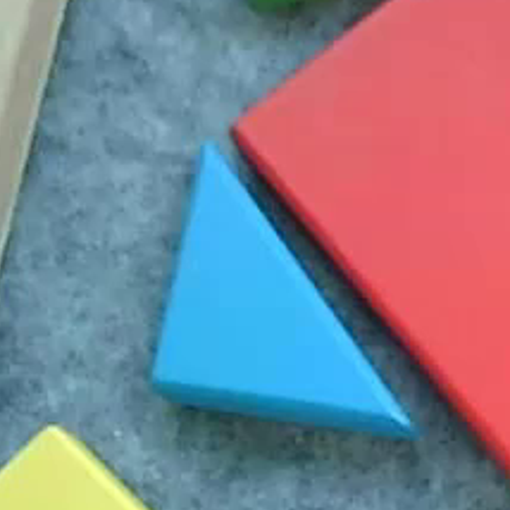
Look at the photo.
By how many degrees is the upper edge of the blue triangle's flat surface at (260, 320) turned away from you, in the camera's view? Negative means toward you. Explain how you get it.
Normal (right, down, forward): (-0.17, -0.38, -0.91)
Result: 19
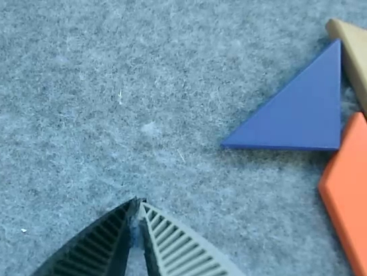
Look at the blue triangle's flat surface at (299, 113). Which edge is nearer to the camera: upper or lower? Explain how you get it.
Normal (right, down, forward): (-0.06, -0.16, -0.99)
Result: Lower.
